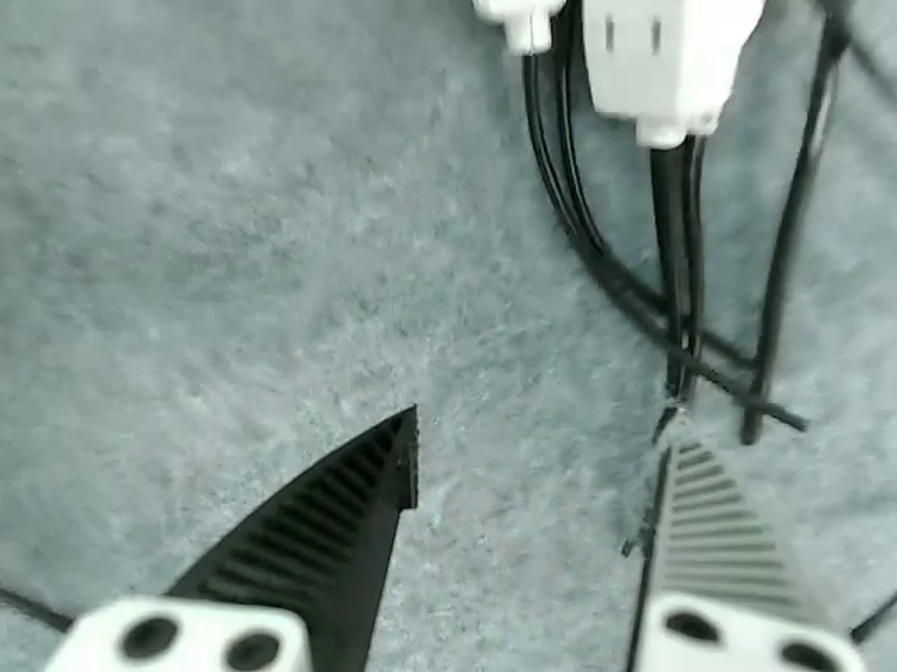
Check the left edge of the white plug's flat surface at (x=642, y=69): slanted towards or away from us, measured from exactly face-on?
away
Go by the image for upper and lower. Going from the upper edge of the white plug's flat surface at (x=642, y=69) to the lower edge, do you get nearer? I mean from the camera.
nope
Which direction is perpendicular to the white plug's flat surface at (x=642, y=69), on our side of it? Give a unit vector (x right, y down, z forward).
x=-0.71, y=0.57, z=-0.42
